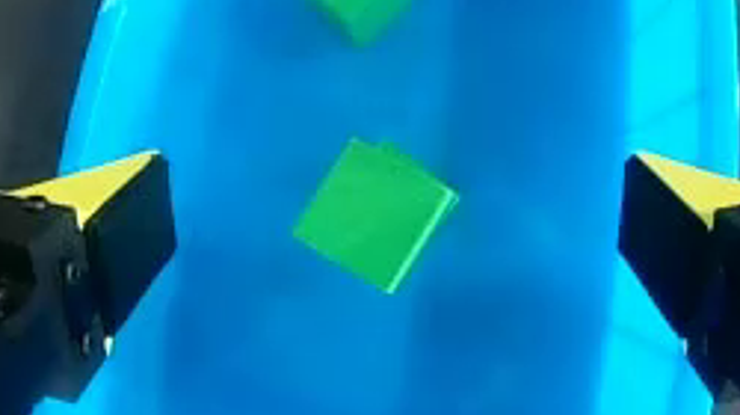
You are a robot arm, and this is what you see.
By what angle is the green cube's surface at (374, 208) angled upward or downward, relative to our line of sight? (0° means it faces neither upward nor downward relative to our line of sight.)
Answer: 2° upward.
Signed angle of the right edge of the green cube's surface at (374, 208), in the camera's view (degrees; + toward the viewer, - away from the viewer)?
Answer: 6
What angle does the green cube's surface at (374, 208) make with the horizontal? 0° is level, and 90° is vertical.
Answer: 2°.
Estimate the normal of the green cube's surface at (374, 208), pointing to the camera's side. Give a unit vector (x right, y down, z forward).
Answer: [-0.11, -0.04, -0.99]
